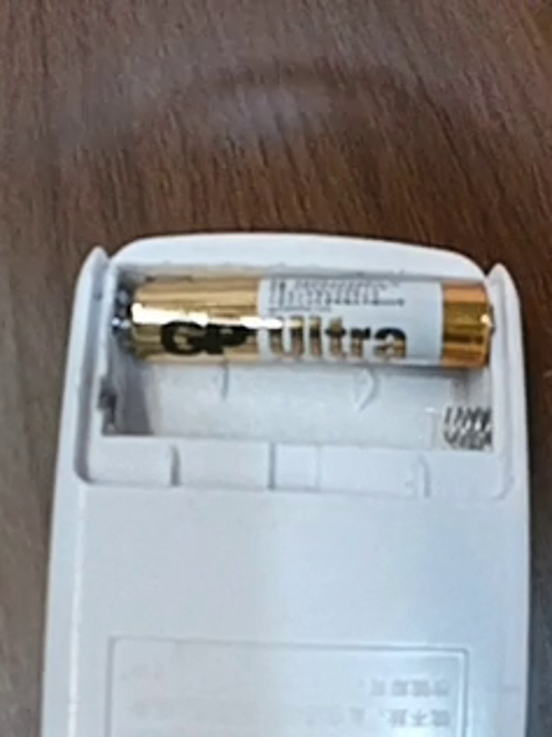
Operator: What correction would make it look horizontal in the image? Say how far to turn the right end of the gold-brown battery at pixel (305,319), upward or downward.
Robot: turn it 1 deg up
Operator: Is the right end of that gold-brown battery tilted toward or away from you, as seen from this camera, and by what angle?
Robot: 2 deg away
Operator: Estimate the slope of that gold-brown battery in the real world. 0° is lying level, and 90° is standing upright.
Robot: 3 deg
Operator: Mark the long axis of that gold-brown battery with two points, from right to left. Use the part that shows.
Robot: (492,327) and (117,320)
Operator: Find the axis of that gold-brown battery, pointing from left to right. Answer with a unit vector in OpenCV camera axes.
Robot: x=1.00, y=0.01, z=0.00
